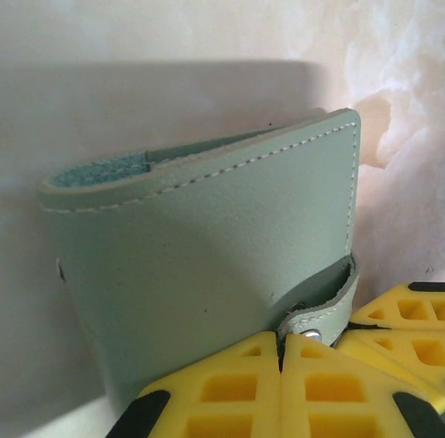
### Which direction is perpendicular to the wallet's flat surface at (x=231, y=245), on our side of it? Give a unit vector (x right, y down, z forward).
x=0.56, y=0.28, z=-0.78

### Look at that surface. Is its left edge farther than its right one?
No

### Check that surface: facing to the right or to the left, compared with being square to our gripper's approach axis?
Right

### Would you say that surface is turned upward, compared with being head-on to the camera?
No

